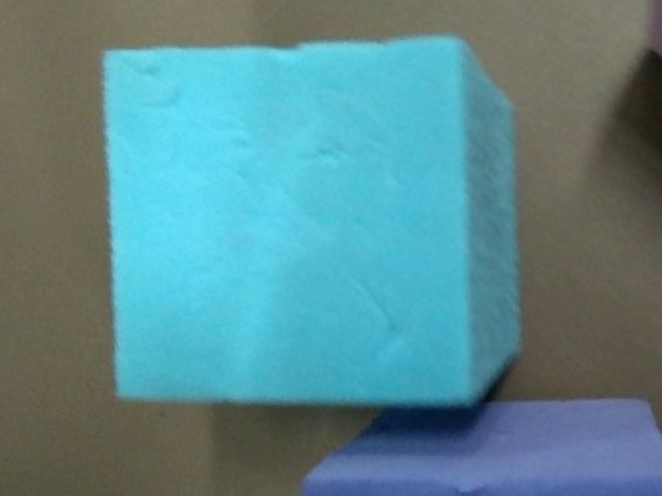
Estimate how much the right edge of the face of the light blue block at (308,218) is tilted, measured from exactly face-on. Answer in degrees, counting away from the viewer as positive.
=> -23
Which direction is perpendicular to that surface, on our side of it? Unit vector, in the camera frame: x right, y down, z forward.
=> (-0.37, 0.01, -0.93)
